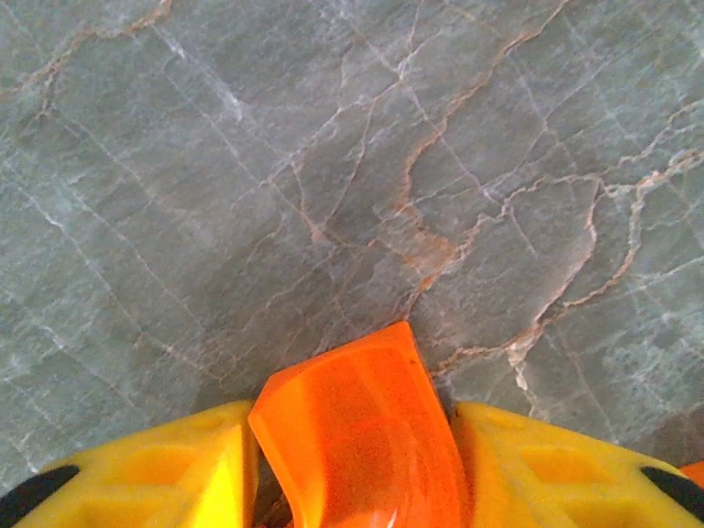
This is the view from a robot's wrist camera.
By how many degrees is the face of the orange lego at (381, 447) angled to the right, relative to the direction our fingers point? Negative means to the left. -4
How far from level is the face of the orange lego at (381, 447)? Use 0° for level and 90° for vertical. 15°
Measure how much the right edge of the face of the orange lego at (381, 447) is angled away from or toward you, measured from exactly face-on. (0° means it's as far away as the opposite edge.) 1° toward
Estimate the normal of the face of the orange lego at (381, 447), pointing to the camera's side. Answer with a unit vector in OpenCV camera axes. (-0.08, -0.11, -0.99)
